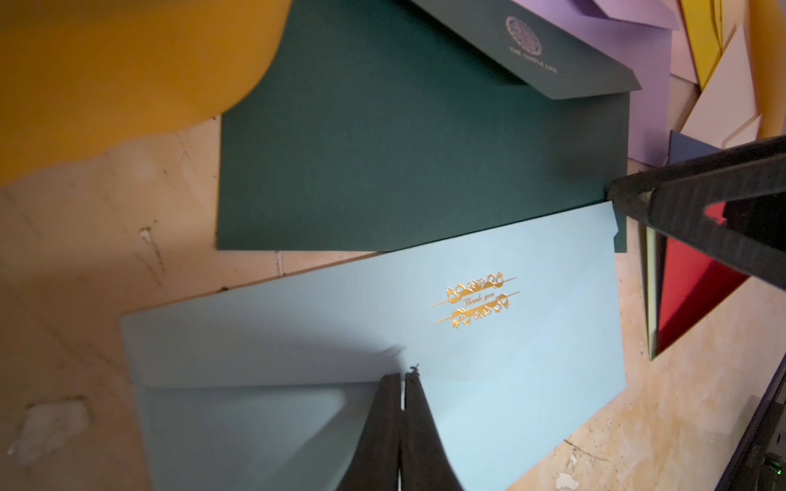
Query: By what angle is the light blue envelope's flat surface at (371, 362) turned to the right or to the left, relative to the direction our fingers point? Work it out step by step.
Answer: Normal (right, down, forward): (0.44, 0.05, -0.90)
Fingers: (0.01, -0.48, 0.88)
Result: 29° right.
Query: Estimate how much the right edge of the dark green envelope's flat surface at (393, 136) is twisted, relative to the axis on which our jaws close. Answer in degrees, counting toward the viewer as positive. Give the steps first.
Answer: Normal (right, down, forward): (0.44, 0.06, -0.90)
Line between the fingertips: (1.00, 0.00, -0.01)
Result: -27
